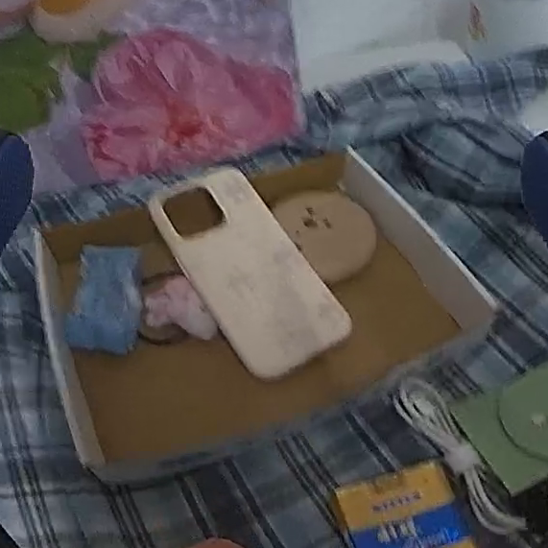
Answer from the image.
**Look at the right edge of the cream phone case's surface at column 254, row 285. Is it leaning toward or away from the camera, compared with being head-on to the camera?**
away from the camera

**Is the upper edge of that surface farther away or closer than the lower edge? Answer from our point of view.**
farther away

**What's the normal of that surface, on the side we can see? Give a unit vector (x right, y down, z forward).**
[0.17, -0.41, -0.90]

